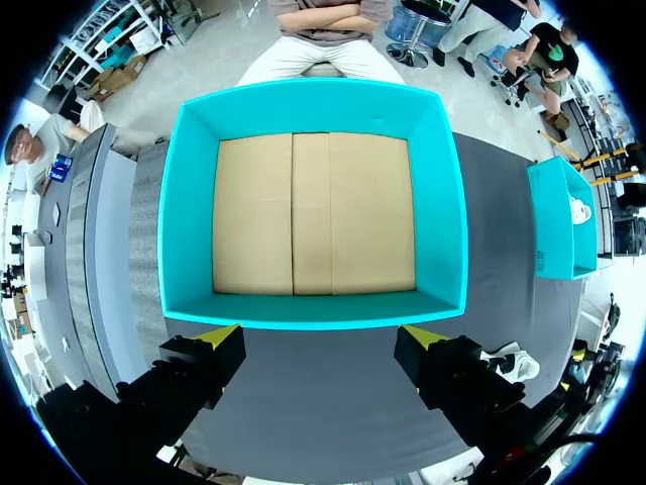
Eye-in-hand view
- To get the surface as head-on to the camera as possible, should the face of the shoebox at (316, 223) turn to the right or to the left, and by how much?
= 0°
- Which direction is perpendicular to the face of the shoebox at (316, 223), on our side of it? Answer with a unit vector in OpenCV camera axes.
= (0.02, -0.03, -1.00)
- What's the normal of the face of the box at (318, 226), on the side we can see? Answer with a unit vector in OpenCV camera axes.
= (0.02, -0.03, -1.00)
